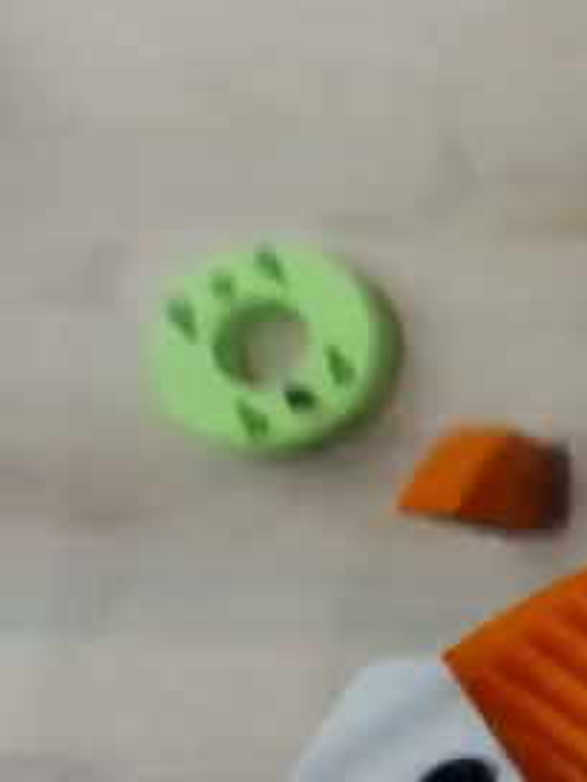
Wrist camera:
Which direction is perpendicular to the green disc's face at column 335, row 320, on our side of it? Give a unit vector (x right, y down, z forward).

(-0.46, -0.23, -0.86)

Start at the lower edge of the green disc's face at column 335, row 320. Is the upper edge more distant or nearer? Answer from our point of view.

More distant

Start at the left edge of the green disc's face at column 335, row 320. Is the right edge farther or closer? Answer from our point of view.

Closer

